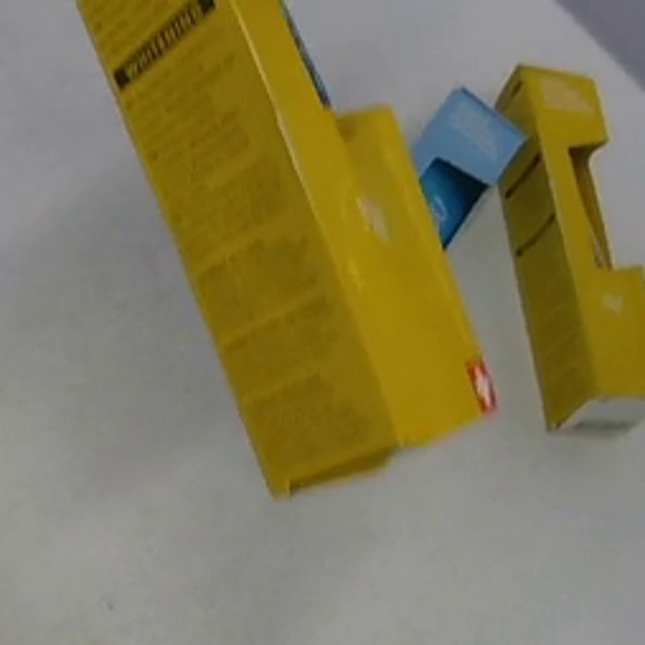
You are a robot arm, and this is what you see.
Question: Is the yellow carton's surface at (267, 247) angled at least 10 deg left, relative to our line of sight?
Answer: yes

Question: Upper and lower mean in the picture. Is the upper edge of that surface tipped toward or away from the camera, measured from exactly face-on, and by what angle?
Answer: 5 deg toward

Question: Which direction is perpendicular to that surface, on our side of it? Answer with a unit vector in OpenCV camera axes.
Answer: [-0.51, 0.13, -0.85]

